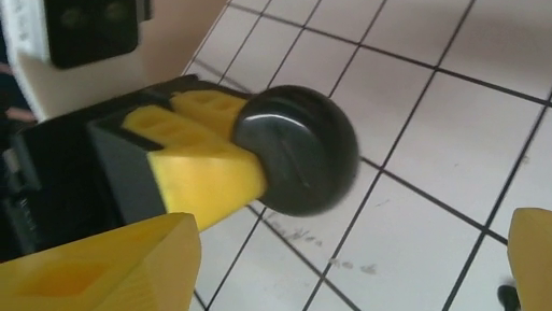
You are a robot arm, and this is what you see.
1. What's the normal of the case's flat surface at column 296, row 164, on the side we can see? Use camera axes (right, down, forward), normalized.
(-0.51, 0.44, -0.74)
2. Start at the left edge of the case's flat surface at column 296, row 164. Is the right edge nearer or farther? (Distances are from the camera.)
Nearer
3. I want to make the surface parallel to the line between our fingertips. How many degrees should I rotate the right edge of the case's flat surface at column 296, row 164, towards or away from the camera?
Turn it away from the camera by 22 degrees
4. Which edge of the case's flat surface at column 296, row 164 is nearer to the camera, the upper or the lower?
The upper edge
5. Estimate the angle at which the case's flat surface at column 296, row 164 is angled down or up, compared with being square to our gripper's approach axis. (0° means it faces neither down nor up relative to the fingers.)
Up by 9 degrees
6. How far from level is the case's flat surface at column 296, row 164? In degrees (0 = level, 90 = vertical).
46 degrees
